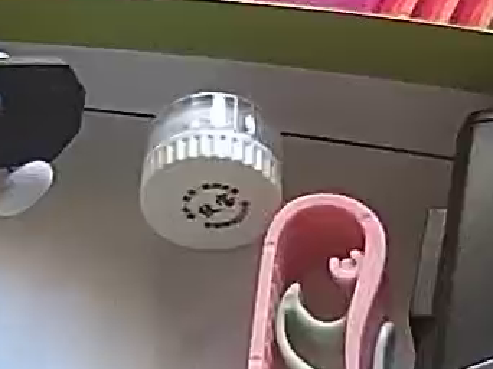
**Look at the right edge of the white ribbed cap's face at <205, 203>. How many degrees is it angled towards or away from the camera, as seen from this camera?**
4 degrees towards

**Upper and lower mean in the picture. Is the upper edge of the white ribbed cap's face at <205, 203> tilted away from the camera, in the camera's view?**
No

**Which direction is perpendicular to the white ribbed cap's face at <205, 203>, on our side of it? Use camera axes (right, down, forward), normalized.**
(-0.01, 0.70, -0.72)

